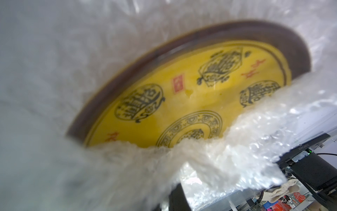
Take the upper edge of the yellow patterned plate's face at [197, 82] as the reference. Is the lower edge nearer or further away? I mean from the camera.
further away
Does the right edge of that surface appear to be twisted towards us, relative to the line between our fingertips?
nope
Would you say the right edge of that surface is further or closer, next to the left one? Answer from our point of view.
further
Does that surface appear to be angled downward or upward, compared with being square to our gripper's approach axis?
downward
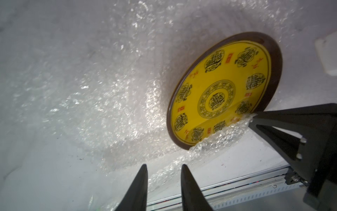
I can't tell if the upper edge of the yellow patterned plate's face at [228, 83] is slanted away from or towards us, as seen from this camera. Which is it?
towards us
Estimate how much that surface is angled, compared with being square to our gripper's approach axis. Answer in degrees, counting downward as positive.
6
